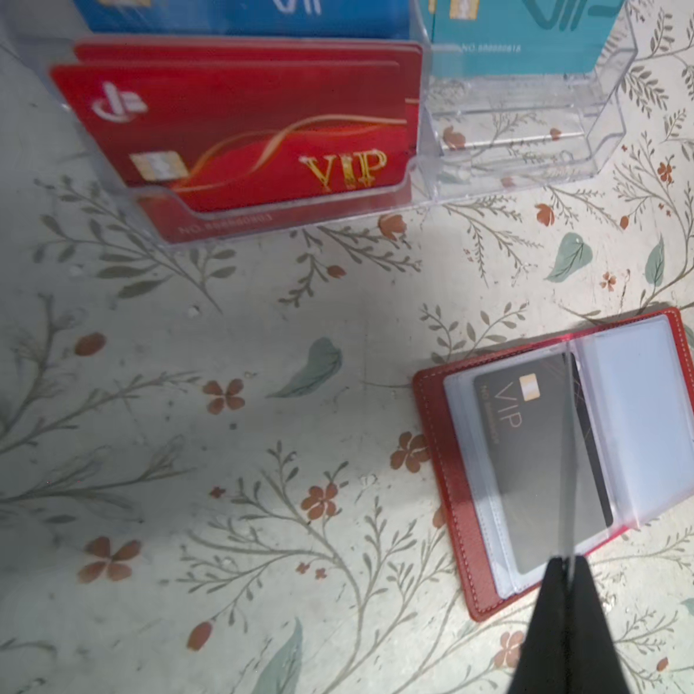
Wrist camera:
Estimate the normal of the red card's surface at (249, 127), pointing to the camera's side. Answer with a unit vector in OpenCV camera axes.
(0.29, 0.78, -0.55)
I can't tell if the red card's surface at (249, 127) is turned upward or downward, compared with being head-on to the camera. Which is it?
down
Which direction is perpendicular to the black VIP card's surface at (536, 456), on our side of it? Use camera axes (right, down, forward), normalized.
(-0.05, -0.13, -0.99)
